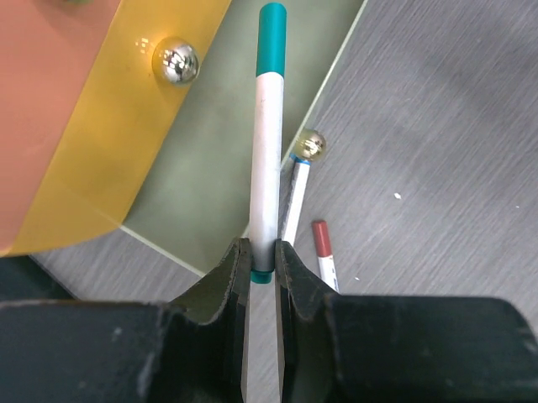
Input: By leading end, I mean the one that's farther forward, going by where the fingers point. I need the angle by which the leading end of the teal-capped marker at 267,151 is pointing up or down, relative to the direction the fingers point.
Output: up by 43°
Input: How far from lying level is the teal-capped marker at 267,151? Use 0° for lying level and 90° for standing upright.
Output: 1°
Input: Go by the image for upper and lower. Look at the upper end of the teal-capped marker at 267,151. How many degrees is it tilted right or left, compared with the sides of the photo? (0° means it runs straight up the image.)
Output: right by 1°
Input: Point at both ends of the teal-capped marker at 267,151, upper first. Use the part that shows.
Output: 271,2 and 264,283
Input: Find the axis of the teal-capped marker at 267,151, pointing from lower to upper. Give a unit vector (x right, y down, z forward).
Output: x=0.03, y=-1.00, z=-0.06
